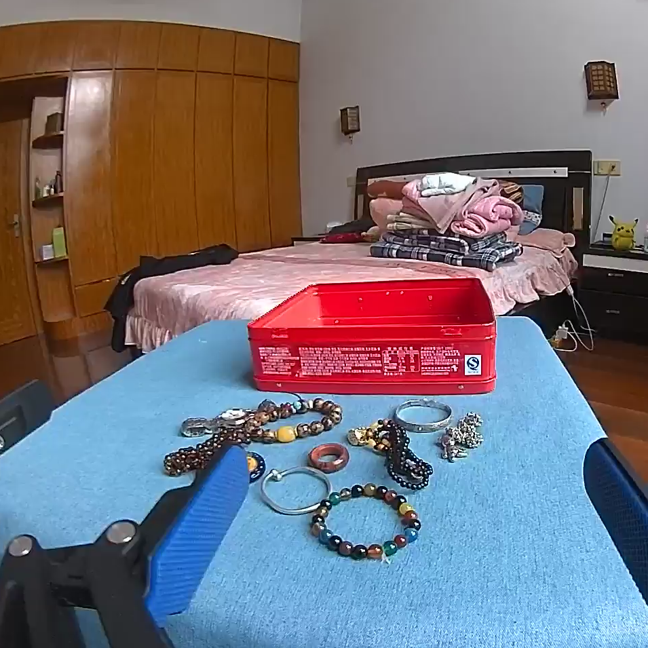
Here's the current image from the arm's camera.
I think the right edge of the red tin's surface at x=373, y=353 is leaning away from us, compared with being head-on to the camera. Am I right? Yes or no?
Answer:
No.
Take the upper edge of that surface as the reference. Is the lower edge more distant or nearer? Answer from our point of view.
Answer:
More distant.
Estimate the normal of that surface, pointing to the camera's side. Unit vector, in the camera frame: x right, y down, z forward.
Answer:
[-0.29, 0.27, -0.92]
